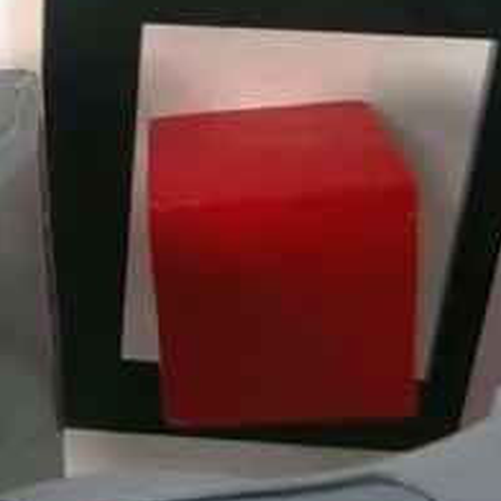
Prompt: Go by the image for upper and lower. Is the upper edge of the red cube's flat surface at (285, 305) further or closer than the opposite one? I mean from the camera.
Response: Closer

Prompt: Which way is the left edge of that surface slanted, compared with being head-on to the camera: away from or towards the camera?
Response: Towards

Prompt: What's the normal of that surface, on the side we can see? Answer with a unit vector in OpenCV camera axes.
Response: x=0.12, y=0.43, z=-0.90

